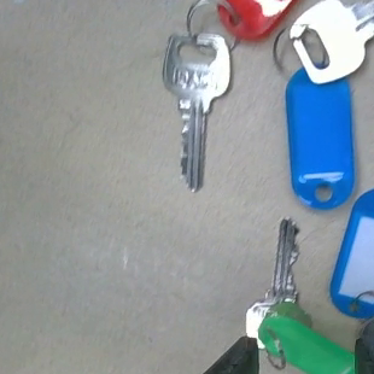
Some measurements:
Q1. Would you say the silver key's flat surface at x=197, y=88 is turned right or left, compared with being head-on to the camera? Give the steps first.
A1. Normal (right, down, forward): x=-0.41, y=0.07, z=-0.91
Result: left

